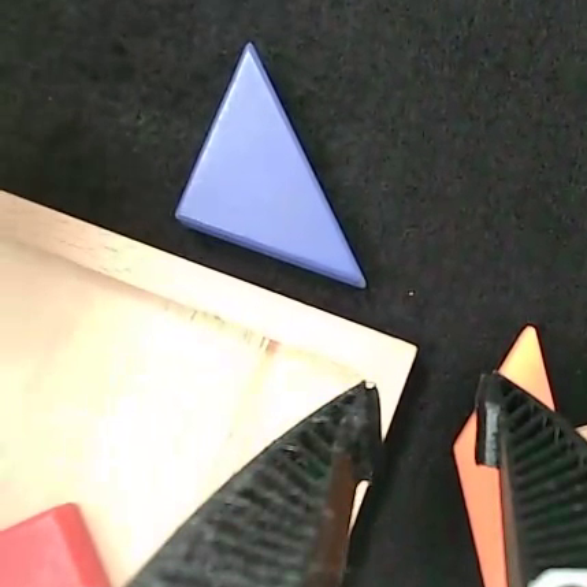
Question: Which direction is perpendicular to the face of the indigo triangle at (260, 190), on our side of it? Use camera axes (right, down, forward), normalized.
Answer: (-0.15, -0.16, -0.98)

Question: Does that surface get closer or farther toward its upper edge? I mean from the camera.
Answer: Farther.

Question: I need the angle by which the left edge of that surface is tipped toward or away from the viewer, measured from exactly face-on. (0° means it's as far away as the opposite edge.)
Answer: 11° away.

